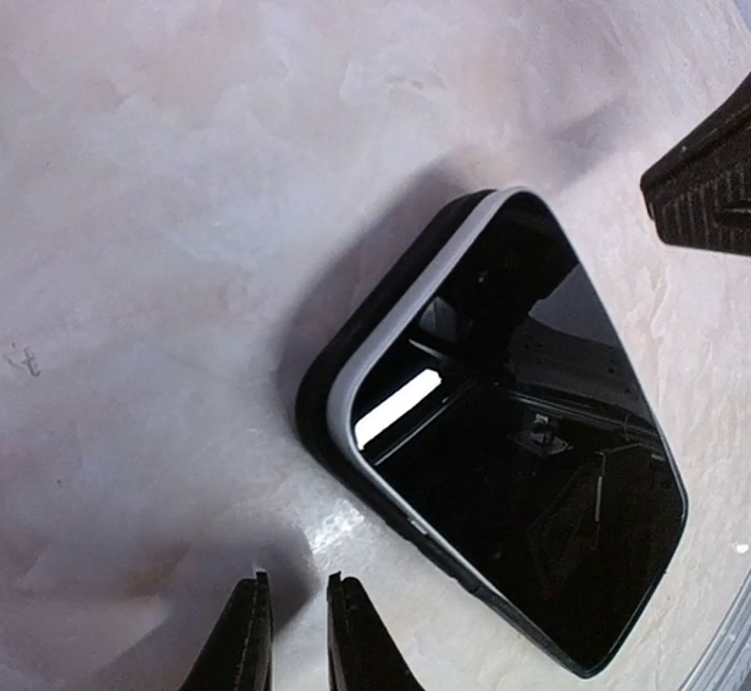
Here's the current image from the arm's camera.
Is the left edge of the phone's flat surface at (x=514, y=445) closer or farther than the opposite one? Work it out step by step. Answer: Normal (right, down, forward): (0.50, 0.00, -0.87)
Result: Closer.
